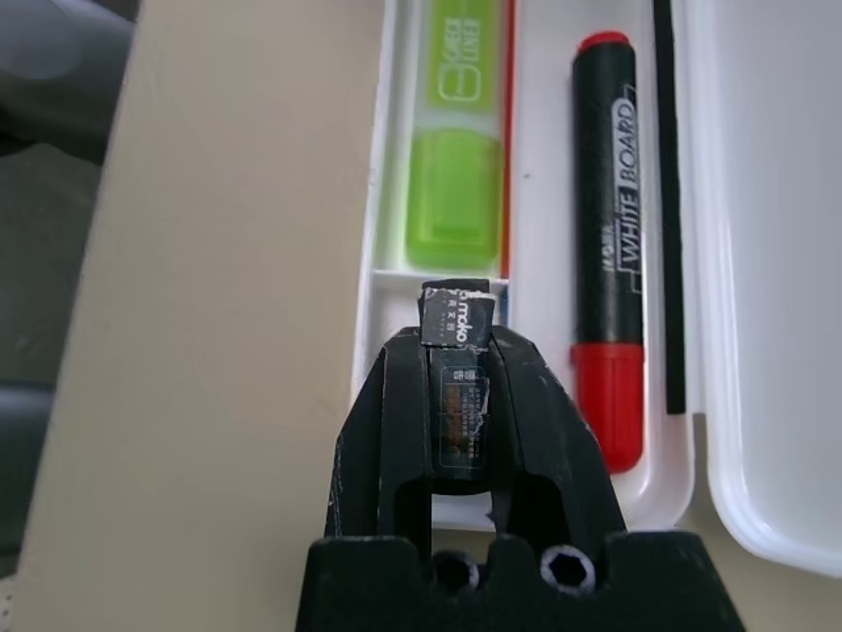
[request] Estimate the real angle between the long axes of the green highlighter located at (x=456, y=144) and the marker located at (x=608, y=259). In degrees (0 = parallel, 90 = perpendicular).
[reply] 1°.
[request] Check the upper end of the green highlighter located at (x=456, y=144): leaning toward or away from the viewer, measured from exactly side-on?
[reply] Away from the viewer.
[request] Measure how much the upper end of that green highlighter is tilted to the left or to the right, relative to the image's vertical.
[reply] 3° to the right.
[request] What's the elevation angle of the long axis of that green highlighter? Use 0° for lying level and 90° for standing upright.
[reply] 2°.
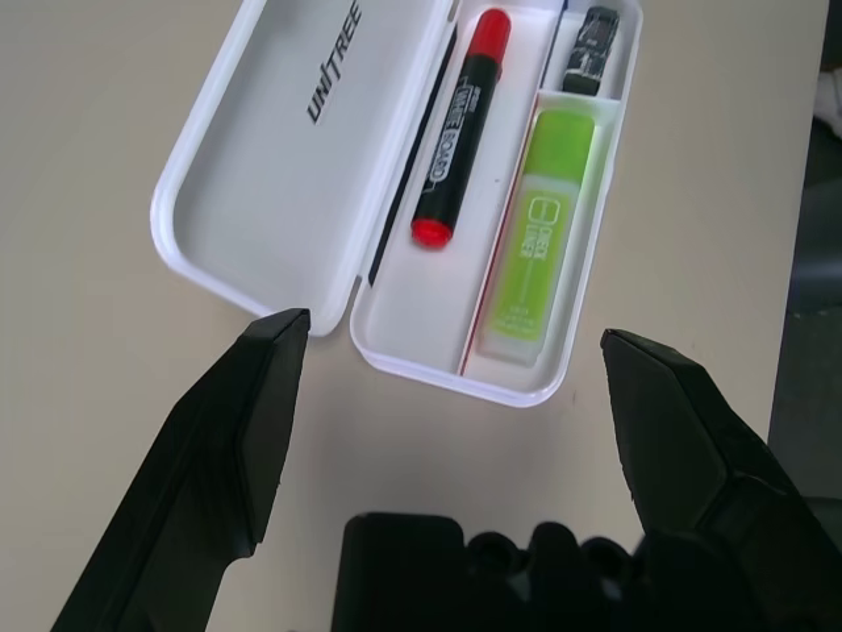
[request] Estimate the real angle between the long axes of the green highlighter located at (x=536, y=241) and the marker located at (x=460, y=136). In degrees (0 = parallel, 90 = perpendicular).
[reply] 2°.
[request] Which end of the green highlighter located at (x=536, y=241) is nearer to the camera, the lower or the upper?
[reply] The lower end.
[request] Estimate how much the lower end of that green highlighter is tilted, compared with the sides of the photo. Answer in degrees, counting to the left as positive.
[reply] 15
